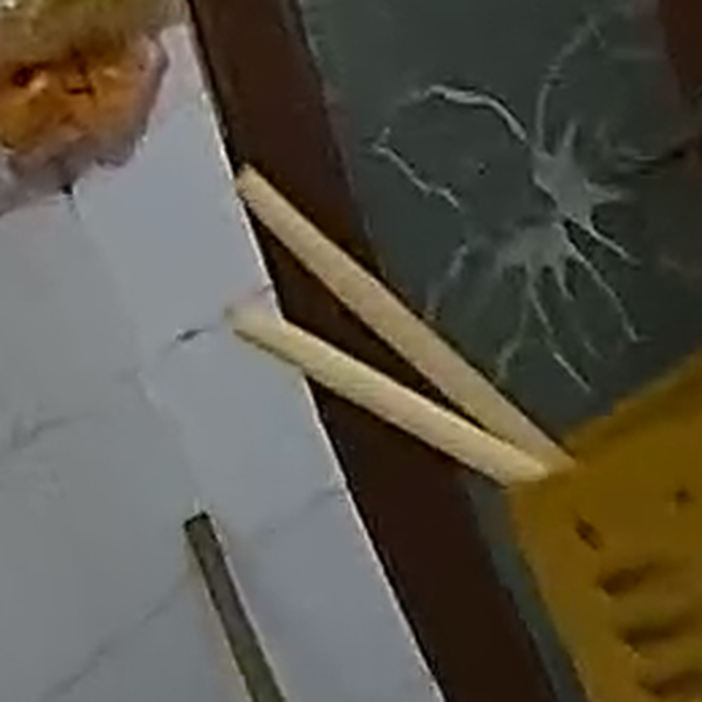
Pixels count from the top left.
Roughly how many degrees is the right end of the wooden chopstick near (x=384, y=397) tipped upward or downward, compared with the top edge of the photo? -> Down by 29°.
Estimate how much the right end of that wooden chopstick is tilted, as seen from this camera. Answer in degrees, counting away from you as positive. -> 0
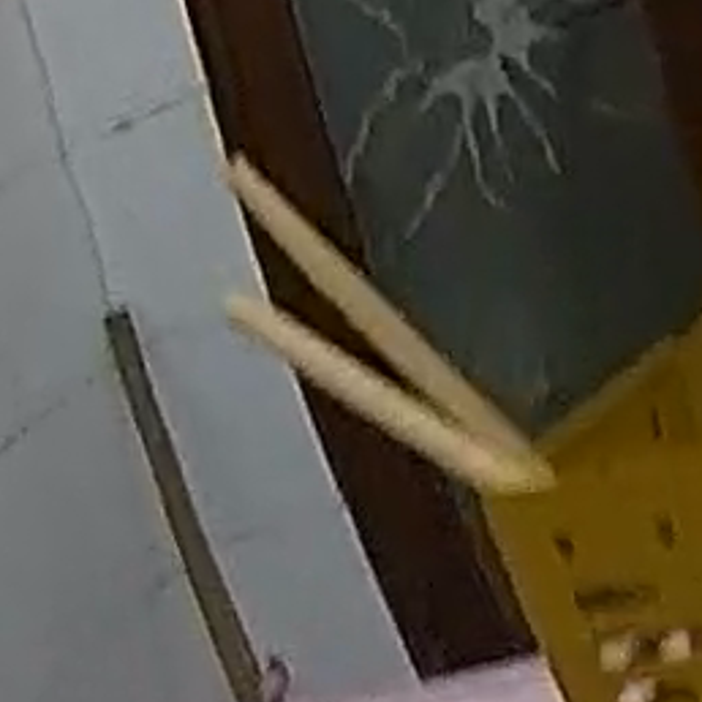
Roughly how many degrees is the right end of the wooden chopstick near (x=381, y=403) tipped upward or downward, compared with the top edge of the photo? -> Down by 32°.
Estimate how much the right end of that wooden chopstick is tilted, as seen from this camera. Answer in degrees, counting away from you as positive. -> 5
